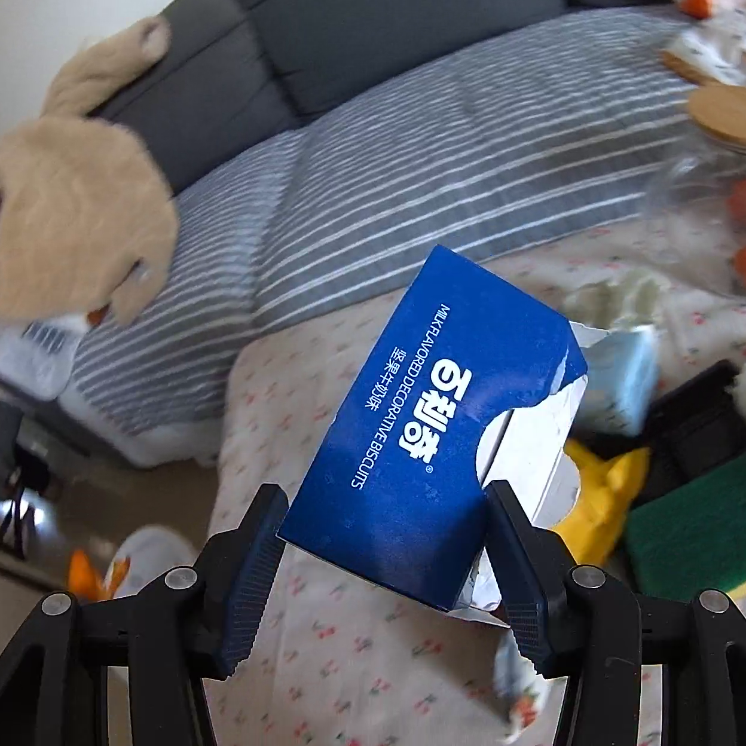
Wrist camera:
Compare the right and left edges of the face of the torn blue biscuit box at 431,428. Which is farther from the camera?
right
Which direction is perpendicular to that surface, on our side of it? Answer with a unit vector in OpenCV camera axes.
[0.15, -0.18, -0.97]
